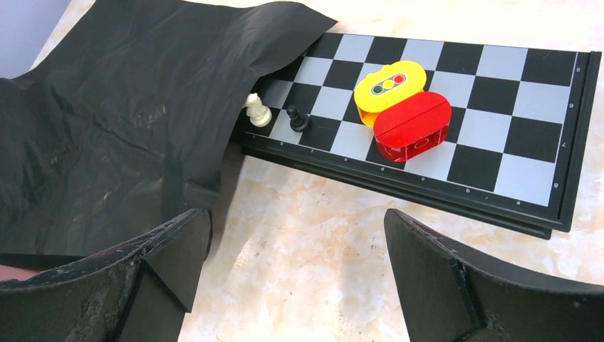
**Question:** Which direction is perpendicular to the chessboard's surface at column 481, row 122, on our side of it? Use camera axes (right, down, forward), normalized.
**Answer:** (-0.31, -0.34, -0.89)

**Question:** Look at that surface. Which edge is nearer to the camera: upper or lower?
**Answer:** The lower edge

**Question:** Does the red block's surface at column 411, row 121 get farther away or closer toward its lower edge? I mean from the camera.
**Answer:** Closer

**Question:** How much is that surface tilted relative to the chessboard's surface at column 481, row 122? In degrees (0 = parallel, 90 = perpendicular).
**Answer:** 5°

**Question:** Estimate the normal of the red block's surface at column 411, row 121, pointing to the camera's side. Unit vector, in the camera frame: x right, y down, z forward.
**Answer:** (-0.29, -0.27, -0.92)

